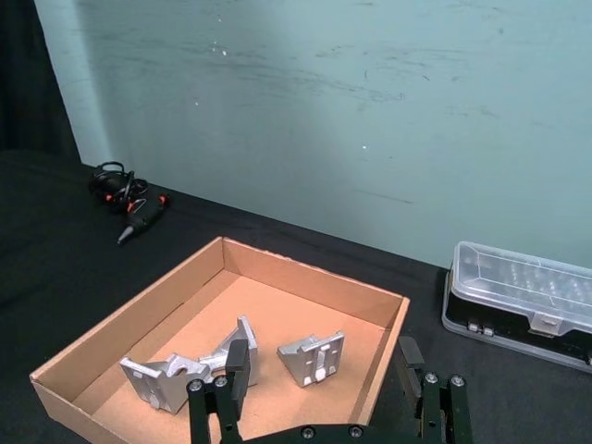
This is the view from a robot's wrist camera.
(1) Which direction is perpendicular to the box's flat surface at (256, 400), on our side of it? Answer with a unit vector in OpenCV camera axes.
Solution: x=0.06, y=-0.87, z=-0.48
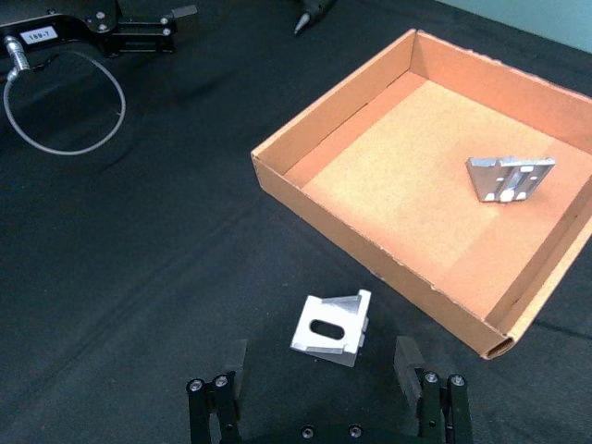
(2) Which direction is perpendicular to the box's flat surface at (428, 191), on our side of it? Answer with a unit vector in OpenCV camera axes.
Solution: x=-0.08, y=-0.54, z=-0.84
